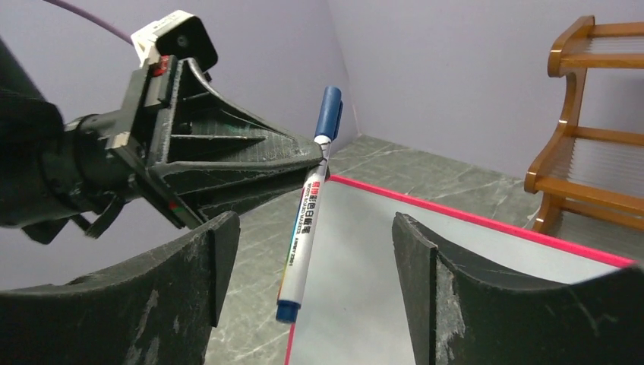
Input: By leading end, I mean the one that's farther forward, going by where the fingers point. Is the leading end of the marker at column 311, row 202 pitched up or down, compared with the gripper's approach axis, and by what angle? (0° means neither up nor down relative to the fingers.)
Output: up by 7°
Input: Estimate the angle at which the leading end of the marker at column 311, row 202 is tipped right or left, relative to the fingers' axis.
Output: right by 9°
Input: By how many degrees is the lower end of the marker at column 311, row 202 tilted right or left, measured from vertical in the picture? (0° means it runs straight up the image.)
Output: left by 13°
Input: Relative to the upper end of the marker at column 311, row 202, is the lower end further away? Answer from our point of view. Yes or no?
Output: no
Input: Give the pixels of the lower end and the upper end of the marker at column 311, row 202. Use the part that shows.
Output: column 284, row 322 and column 336, row 87
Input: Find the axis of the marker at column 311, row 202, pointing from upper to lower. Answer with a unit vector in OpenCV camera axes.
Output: [-0.18, 0.83, -0.53]
